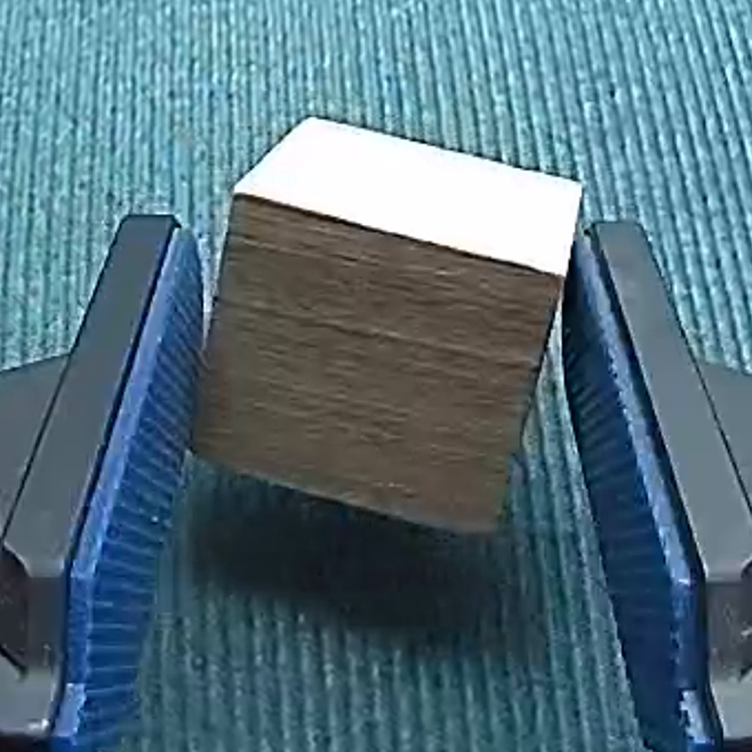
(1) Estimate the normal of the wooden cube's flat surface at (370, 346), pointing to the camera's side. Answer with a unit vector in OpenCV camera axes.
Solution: x=-0.19, y=0.43, z=-0.88
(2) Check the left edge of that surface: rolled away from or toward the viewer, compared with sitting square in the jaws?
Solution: Away from the viewer
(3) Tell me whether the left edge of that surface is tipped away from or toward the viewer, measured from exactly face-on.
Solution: Away from the viewer
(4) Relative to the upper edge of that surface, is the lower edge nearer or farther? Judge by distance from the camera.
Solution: Farther
